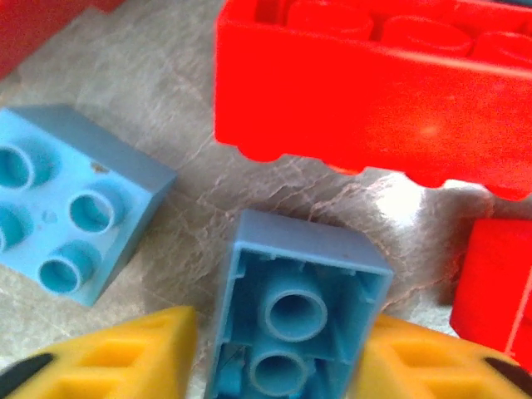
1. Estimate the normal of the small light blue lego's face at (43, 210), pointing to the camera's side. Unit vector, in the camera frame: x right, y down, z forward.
(0.01, 0.30, -0.95)
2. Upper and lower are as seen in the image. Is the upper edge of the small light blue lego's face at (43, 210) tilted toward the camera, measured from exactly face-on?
yes
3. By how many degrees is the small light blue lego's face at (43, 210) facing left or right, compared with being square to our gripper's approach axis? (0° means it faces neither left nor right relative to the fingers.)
1 deg right
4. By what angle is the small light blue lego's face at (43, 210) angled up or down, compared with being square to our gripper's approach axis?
8 deg up
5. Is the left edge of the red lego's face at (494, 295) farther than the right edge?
yes
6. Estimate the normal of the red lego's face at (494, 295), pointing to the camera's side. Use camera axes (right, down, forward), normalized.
(-0.99, -0.03, -0.12)
